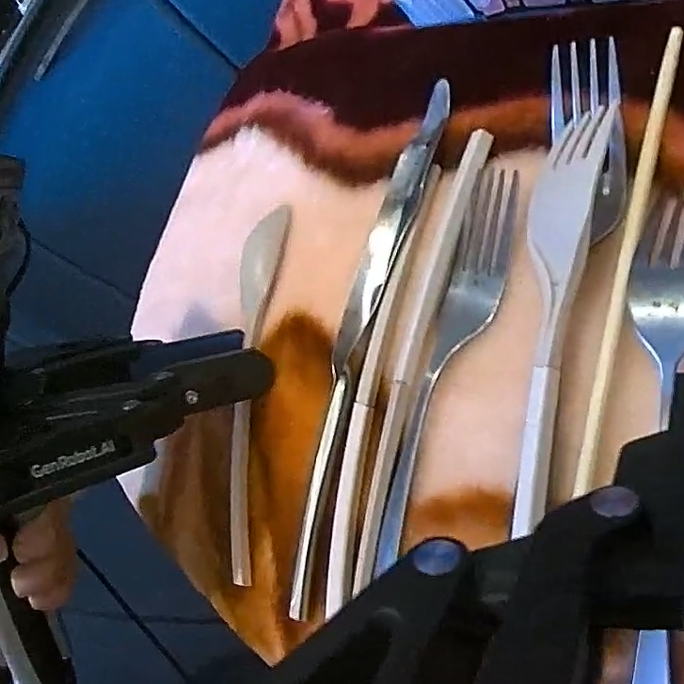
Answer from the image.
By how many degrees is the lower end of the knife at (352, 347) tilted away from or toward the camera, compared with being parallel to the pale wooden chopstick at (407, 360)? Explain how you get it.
Ends: lower (303, 622); upper (451, 82)
Axis, upper to lower (right, down, forward): (-0.31, 0.95, -0.04)
Other ends: lower (361, 596); upper (485, 130)
Other axis, upper to lower: (-0.31, 0.95, -0.02)
Result: Toward by 1 degree.
